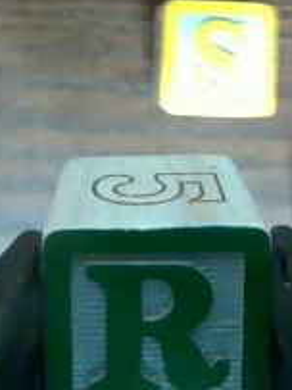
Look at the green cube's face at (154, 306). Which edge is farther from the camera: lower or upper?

lower

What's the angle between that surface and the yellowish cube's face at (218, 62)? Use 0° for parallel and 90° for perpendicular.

6 deg

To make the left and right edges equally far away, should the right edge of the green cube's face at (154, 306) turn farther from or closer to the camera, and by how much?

turn it closer to the camera by 4 deg

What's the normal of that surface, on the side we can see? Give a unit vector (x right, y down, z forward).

x=0.05, y=0.34, z=-0.94

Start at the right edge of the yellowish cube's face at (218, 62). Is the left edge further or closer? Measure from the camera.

closer

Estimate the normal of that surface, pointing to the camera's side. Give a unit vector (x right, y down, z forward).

x=0.07, y=0.24, z=-0.97

